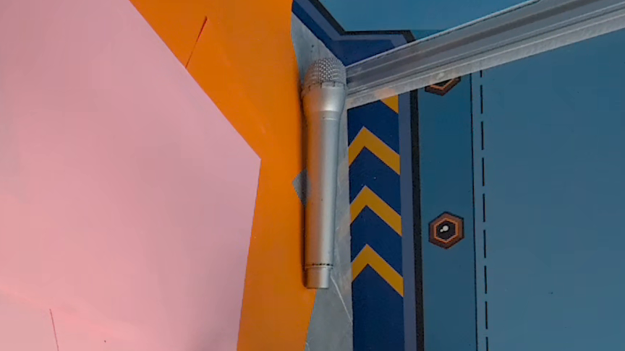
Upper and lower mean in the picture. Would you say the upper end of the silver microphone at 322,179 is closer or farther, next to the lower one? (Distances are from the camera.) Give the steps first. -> Ends: upper 328,56; lower 317,288
Axis, lower to upper (right, down, forward): x=0.01, y=-0.98, z=0.22
Result: farther
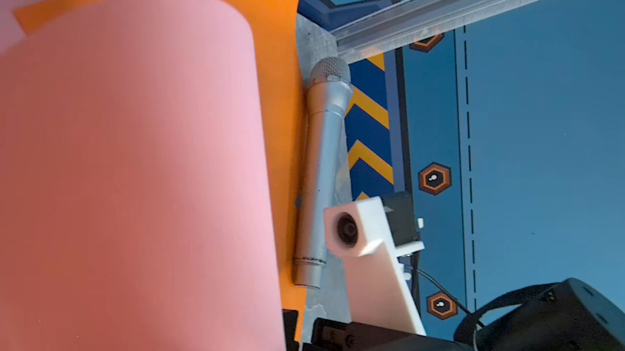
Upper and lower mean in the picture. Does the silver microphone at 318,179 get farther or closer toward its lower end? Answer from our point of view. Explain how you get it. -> Ends: lower 304,286; upper 333,57
Axis, upper to lower (right, down, forward): x=-0.10, y=0.93, z=-0.35
Result: closer
